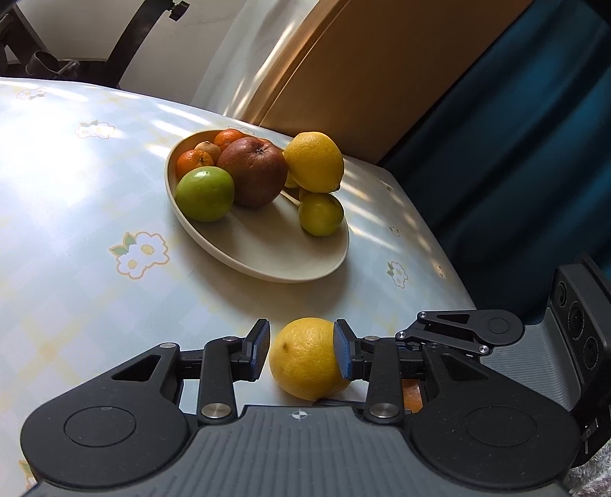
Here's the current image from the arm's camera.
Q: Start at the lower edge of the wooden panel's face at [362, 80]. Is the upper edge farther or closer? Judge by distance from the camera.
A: Closer
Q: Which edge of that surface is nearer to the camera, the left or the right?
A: The left edge
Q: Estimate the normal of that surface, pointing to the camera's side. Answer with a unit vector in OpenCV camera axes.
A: [0.31, 0.82, -0.49]
